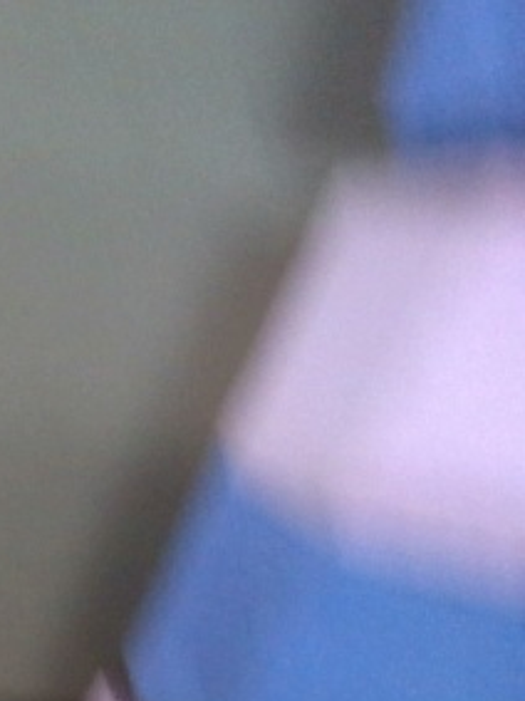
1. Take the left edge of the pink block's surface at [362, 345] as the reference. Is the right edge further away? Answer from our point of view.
No
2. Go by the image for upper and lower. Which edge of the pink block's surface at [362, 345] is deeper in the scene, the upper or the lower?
Upper
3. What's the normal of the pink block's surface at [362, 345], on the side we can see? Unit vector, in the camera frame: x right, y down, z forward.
x=-0.82, y=-0.40, z=-0.40
